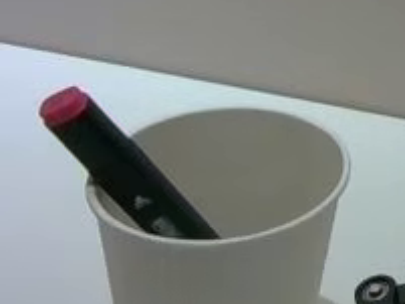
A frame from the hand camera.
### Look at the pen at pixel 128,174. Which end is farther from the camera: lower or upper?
The lower end.

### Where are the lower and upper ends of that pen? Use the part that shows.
201,249 and 50,95

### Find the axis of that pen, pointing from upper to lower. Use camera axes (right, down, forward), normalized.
[0.57, 0.70, 0.44]

